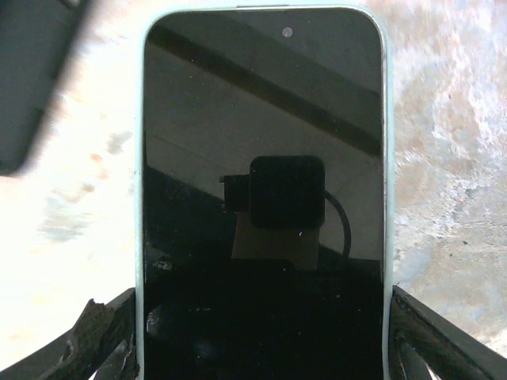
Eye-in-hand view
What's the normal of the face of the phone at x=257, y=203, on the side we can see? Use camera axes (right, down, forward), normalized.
(-0.05, -0.05, -1.00)

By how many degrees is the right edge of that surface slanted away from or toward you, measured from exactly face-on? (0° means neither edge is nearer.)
Toward by 2°.

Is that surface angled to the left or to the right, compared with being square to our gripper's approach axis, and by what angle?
Left by 2°.

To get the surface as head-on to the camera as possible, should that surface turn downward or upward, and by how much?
Turn it down by 1°.

